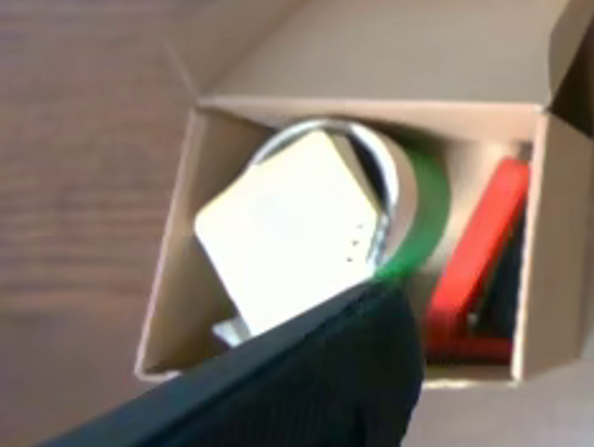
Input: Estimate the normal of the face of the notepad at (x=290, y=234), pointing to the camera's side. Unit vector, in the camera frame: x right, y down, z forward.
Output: (-0.49, -0.11, -0.87)
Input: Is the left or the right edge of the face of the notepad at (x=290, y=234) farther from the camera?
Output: The left edge.
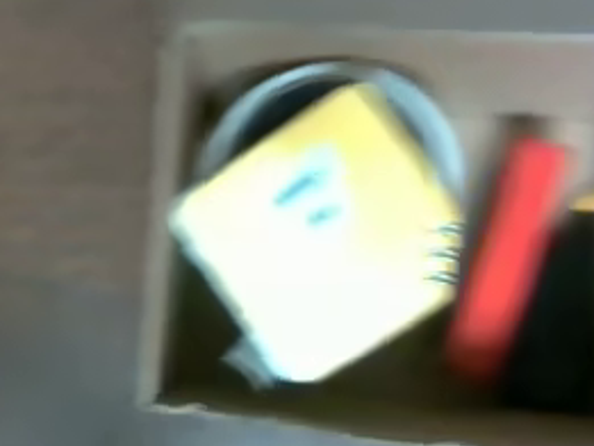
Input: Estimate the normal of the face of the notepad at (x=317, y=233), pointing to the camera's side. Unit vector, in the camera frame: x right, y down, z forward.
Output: (0.06, -0.12, -0.99)
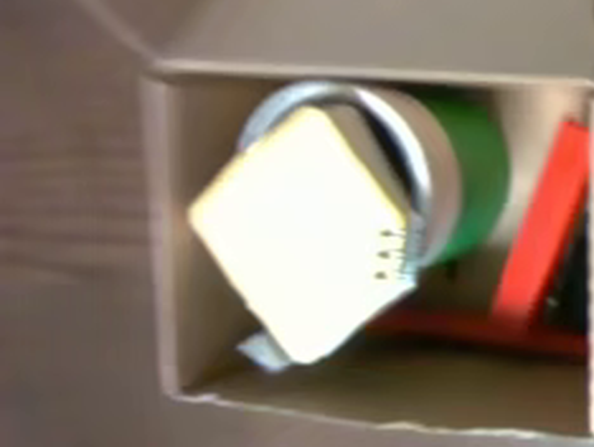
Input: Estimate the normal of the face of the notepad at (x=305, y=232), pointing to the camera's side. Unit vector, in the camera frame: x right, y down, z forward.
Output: (-0.59, 0.12, -0.80)
